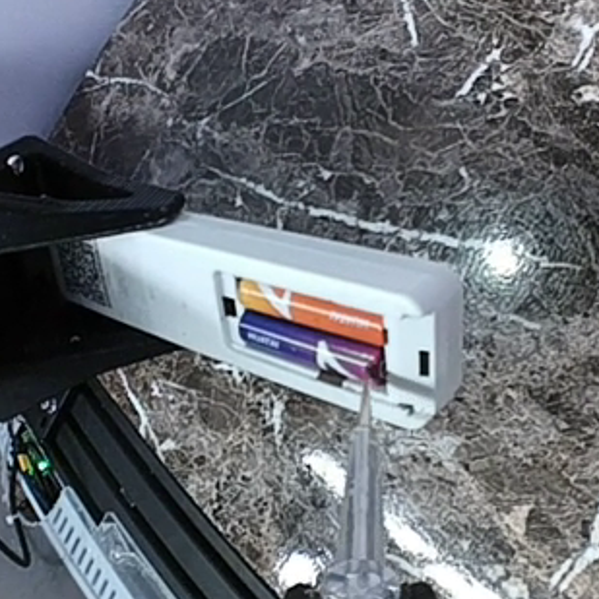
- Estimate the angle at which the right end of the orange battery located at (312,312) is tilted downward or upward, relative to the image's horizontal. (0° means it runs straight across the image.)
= Down by 15°
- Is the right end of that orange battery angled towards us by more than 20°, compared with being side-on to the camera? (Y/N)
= Y
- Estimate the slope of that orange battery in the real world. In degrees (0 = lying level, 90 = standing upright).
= 4°
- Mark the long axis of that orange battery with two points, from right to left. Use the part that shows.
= (388,333) and (236,291)
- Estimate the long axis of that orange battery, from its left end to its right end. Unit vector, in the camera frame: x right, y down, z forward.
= (0.80, 0.21, -0.56)
